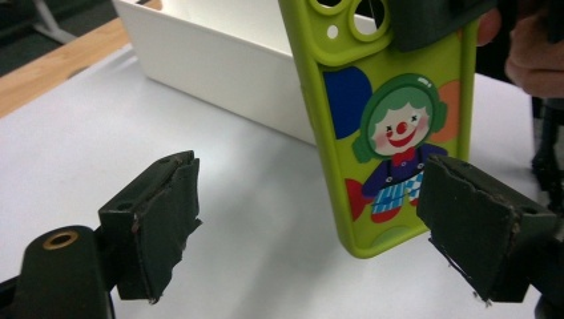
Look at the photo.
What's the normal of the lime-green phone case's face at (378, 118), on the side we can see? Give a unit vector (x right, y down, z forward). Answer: (0.30, 0.46, -0.84)
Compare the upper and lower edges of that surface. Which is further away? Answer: The lower edge
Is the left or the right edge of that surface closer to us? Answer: The left edge
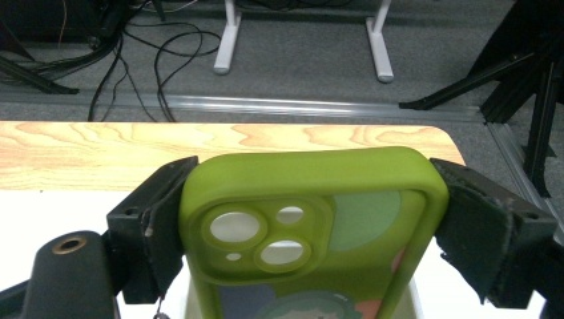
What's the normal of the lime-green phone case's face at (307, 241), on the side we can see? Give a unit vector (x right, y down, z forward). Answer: (0.11, 0.51, -0.85)
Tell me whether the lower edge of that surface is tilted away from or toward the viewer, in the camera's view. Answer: Away from the viewer
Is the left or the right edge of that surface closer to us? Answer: The left edge
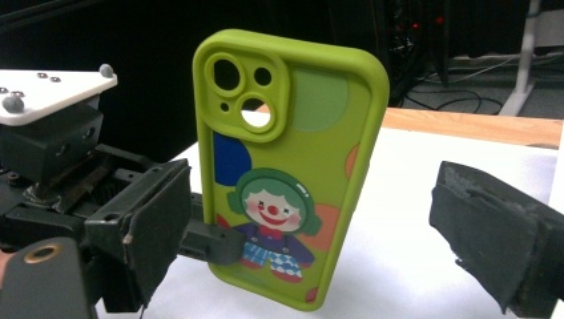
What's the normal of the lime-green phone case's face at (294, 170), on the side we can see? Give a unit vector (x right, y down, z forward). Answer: (-0.29, 0.50, -0.82)
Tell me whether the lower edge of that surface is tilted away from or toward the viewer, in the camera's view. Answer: Away from the viewer
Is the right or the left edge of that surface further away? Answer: The left edge
